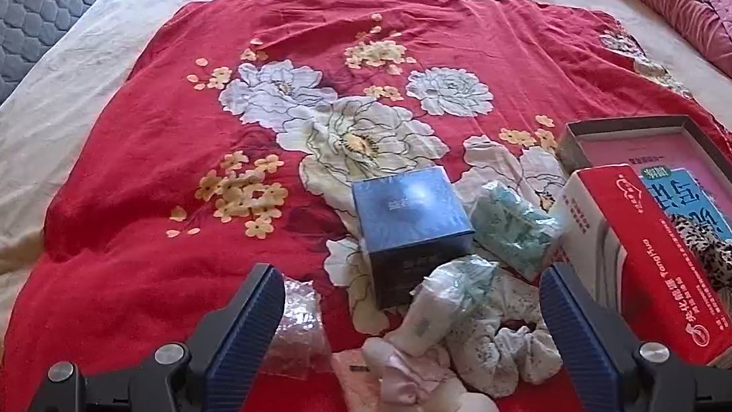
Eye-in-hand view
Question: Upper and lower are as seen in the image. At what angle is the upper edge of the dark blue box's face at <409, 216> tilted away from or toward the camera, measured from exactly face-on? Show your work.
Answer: Normal (right, down, forward): [-0.08, -0.69, -0.72]
Result: Away from the camera by 42 deg

